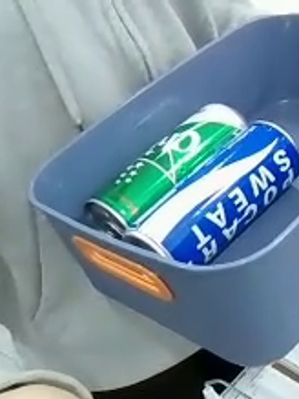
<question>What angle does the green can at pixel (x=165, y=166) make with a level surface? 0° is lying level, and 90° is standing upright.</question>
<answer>3 degrees</answer>
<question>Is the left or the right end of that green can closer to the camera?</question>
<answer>left</answer>
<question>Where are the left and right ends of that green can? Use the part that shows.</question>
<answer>(x=98, y=226) and (x=235, y=109)</answer>
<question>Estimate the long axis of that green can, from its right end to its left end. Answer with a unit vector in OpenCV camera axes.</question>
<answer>(-0.69, 0.62, -0.37)</answer>
